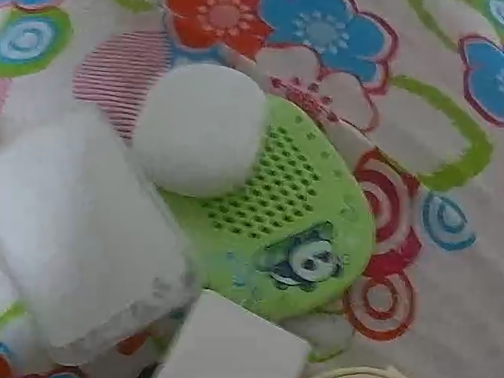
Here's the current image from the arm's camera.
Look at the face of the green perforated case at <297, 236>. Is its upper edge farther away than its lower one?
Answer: yes
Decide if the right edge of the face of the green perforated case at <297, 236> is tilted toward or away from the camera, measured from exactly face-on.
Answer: away
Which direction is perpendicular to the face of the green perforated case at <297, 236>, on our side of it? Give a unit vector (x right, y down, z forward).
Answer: [0.08, -0.43, -0.90]
